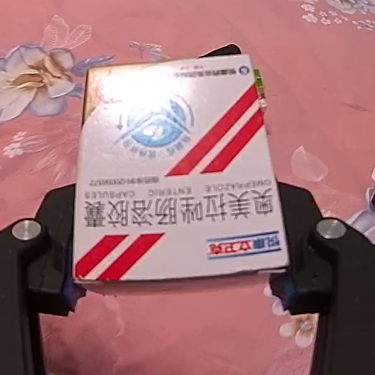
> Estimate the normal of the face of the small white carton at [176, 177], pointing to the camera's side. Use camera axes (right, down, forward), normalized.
[-0.07, -0.32, -0.94]
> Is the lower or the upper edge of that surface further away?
upper
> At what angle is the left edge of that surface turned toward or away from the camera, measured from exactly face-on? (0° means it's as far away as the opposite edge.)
away by 6 degrees
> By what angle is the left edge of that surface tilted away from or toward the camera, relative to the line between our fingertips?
away by 6 degrees
